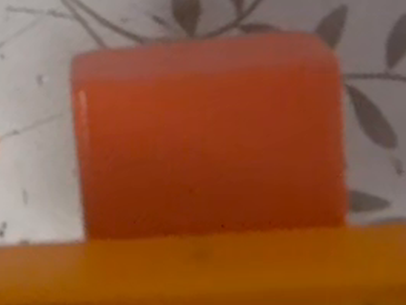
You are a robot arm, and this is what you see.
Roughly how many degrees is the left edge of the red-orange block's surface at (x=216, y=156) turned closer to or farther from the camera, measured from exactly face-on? Closer to the camera by 7°
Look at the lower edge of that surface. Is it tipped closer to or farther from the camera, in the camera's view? Farther from the camera
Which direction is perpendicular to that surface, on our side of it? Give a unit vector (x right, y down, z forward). (0.10, 0.27, -0.96)
